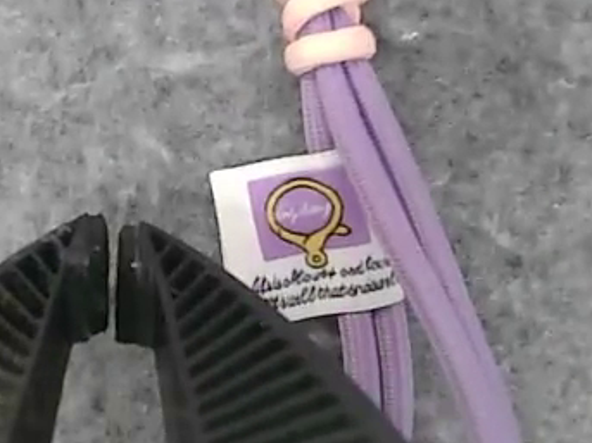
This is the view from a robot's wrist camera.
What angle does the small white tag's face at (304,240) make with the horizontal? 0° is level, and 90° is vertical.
4°

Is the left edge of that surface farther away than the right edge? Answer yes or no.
No

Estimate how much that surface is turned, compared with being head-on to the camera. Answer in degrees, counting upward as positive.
-3

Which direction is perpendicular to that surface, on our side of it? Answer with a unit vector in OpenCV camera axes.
x=0.22, y=0.02, z=-0.98

